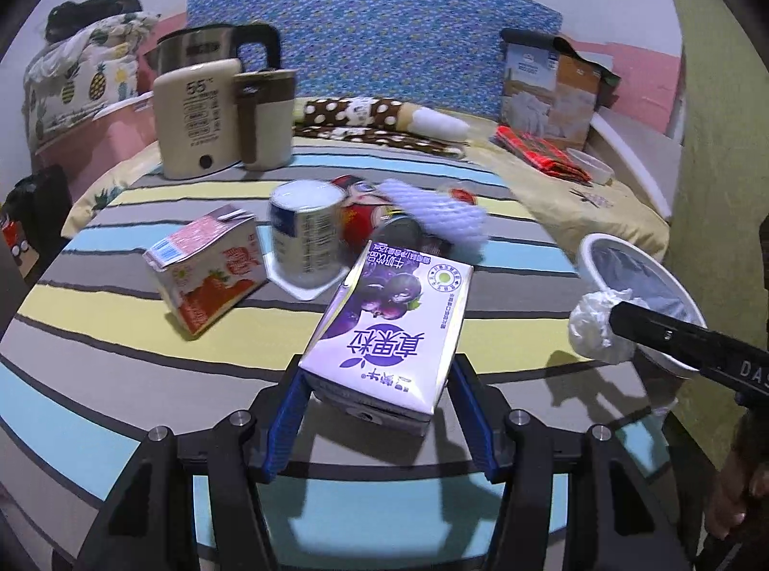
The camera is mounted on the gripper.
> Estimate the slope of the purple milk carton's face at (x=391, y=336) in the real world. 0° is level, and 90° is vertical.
12°
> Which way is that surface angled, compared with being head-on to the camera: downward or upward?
up
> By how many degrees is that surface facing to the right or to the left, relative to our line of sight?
0°
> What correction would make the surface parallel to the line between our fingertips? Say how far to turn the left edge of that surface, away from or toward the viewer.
turn it 2° toward the viewer
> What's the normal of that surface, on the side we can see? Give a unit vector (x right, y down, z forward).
x=-0.01, y=-0.62, z=-0.78
